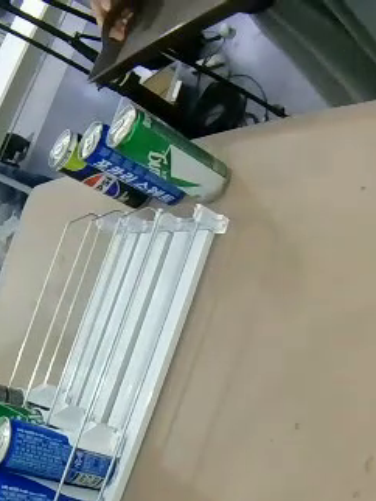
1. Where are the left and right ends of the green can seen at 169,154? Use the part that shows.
114,119 and 223,191
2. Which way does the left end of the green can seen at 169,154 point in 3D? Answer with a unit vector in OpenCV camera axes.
(-0.74, -0.45, -0.50)
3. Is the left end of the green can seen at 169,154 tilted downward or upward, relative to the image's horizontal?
Upward.
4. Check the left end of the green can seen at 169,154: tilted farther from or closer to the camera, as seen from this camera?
Closer to the camera.
